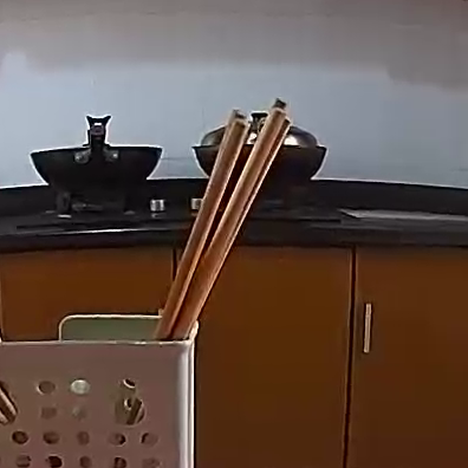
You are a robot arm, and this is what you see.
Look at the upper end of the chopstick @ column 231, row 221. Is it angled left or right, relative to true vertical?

right

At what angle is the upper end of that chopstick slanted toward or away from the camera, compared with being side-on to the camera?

toward the camera by 11 degrees

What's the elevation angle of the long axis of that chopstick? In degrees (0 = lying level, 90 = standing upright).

65 degrees

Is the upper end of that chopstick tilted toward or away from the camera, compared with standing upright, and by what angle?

toward the camera by 8 degrees

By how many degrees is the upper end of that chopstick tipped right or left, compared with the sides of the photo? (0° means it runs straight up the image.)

right by 25 degrees

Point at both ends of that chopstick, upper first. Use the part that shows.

column 288, row 103 and column 176, row 340

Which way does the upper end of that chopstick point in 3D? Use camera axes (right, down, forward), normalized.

(0.41, -0.89, -0.19)

